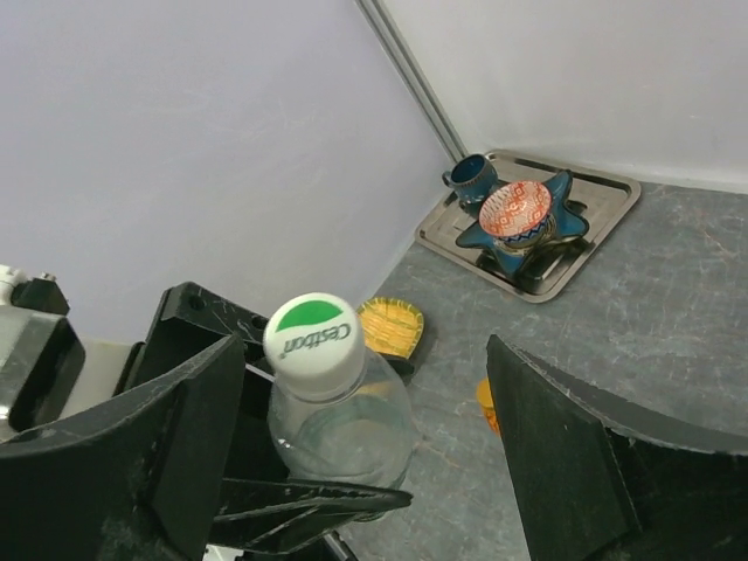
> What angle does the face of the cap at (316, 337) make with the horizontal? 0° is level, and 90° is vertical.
30 degrees
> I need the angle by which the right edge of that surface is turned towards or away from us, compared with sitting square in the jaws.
Towards us by 4 degrees
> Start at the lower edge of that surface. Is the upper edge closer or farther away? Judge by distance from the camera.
Farther away
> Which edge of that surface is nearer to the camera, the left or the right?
The right edge
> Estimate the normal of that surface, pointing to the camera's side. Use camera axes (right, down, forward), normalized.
[-0.07, -0.49, -0.87]
